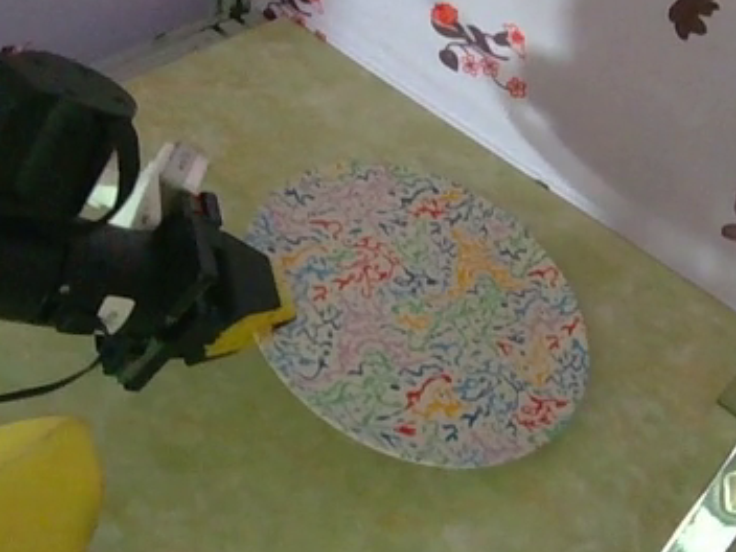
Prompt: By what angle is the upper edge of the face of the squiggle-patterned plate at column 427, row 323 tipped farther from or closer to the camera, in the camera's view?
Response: 37° farther

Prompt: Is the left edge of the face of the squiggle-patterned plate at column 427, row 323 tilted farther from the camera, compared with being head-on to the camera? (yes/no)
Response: No

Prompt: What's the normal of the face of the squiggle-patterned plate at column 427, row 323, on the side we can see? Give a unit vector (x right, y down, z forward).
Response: [0.29, -0.60, -0.74]

